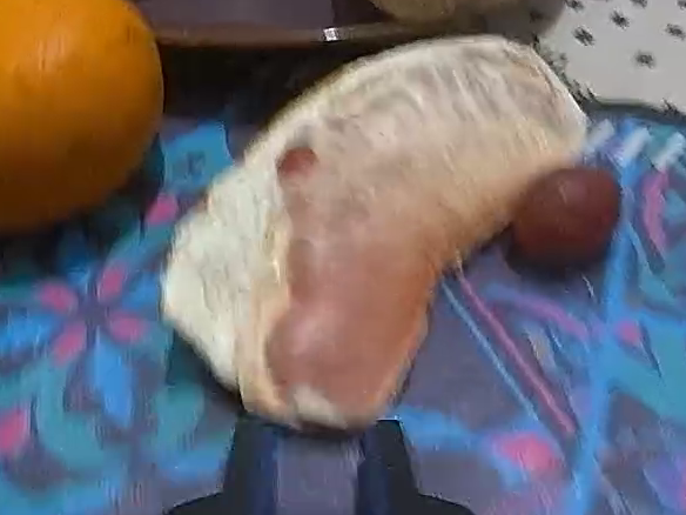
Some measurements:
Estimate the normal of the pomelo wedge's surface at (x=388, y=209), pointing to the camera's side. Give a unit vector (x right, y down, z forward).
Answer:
x=0.26, y=-0.34, z=-0.90
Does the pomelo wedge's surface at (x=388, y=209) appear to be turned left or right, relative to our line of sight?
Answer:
right
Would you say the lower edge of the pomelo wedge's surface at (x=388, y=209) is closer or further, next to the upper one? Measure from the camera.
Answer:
closer
